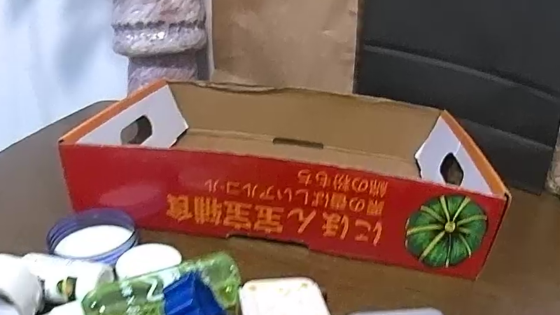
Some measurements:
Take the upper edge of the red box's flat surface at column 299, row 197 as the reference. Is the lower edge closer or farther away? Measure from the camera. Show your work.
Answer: Normal (right, down, forward): (-0.14, 0.40, -0.90)
Result: farther away
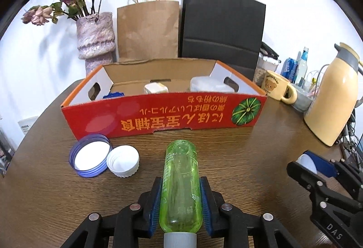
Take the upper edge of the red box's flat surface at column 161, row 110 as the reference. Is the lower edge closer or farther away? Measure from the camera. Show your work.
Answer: Normal (right, down, forward): (0.20, 0.66, -0.73)
Result: farther away
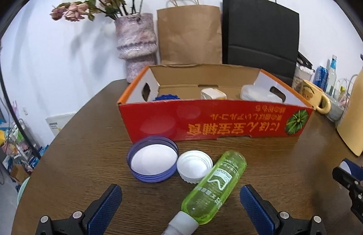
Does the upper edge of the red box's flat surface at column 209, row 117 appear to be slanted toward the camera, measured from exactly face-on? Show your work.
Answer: Normal (right, down, forward): (0.04, 0.59, -0.80)
Result: yep
